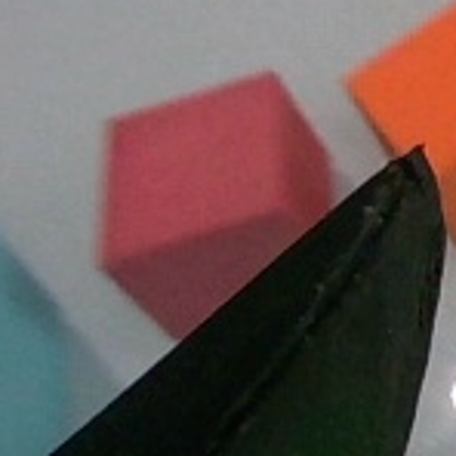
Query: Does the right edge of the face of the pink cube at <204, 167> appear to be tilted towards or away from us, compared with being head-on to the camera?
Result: towards
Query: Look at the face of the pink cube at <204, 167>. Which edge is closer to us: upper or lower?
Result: lower
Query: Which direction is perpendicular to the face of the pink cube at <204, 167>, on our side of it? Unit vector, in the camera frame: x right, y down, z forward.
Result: [-0.38, -0.47, -0.79]
